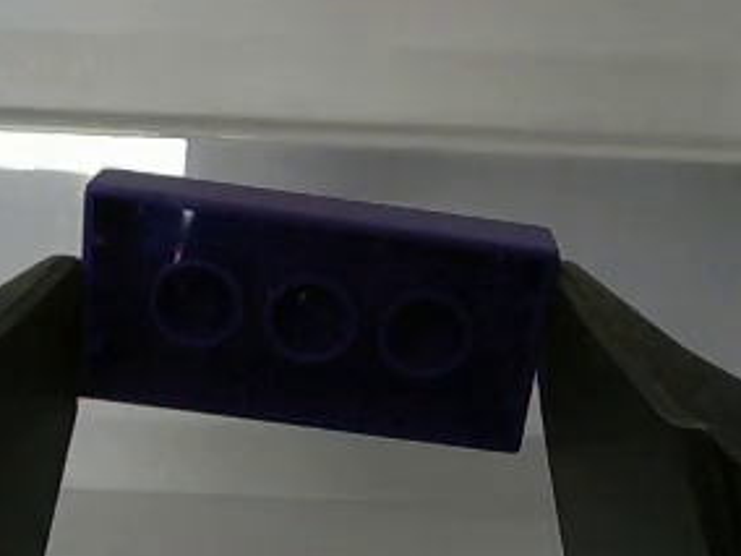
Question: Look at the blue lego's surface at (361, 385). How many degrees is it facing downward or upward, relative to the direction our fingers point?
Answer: upward by 35°

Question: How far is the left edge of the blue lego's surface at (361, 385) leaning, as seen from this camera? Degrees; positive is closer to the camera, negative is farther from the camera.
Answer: -3

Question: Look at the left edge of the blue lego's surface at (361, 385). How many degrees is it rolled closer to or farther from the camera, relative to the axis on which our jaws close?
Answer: farther from the camera by 2°

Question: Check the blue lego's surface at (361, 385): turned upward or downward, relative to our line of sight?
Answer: downward

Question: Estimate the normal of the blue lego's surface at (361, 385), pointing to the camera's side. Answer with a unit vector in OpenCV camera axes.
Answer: x=-0.03, y=0.36, z=-0.93

